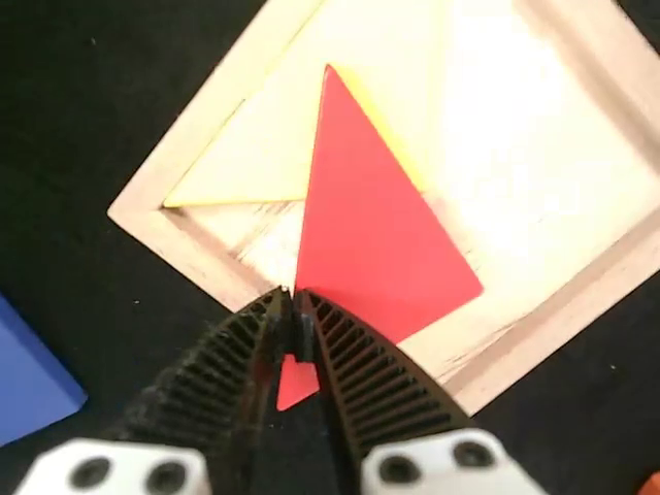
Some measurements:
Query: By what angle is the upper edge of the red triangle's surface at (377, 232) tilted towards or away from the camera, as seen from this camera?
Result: 20 deg towards the camera
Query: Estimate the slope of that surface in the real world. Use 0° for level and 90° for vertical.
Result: 1 deg
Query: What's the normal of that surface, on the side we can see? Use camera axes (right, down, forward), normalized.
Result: x=0.04, y=0.37, z=-0.93
